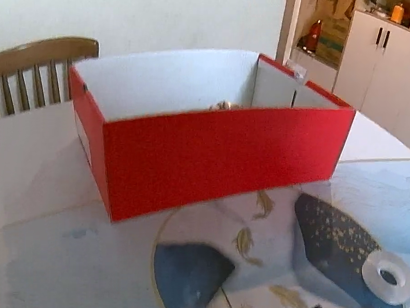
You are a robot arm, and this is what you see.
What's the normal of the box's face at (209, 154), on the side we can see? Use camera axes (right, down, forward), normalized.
(0.41, 0.54, -0.73)
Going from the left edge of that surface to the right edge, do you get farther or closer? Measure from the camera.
farther
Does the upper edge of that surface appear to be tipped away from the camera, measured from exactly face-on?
nope
